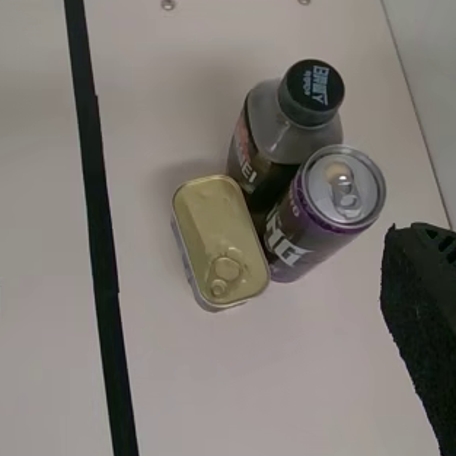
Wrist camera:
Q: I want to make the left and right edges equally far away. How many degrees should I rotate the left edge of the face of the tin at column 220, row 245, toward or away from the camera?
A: turn it 5 degrees away from the camera
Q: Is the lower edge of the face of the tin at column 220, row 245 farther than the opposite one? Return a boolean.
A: false
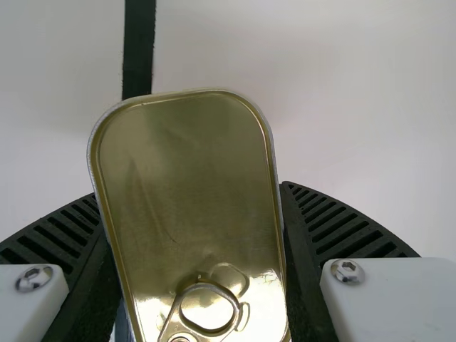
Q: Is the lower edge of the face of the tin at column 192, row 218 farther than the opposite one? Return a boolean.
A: true
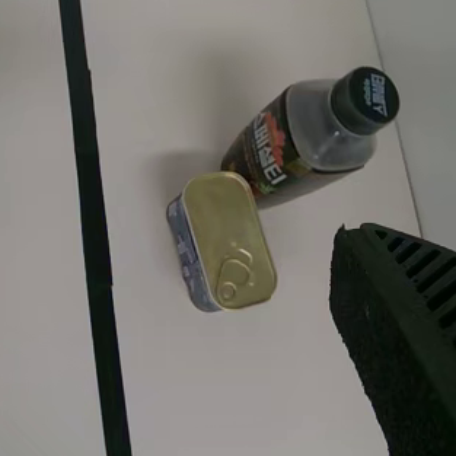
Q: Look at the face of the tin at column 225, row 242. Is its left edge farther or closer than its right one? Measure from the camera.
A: closer
